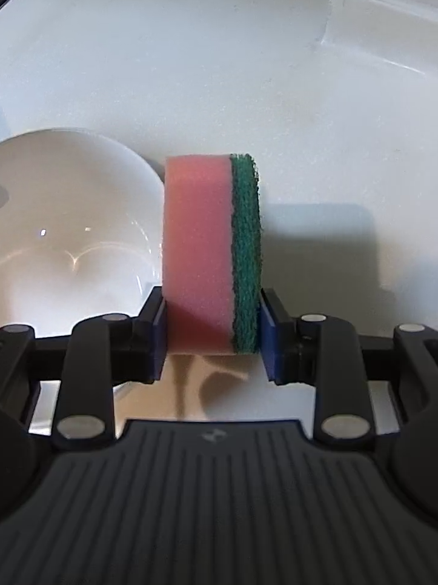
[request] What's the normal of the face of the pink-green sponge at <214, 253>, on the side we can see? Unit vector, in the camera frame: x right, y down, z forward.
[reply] (0.00, -0.10, -1.00)
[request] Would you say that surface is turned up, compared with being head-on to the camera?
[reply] yes
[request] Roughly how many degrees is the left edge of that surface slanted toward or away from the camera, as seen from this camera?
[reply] 1 deg away from the camera
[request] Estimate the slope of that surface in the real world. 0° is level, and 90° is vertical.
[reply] 12 deg
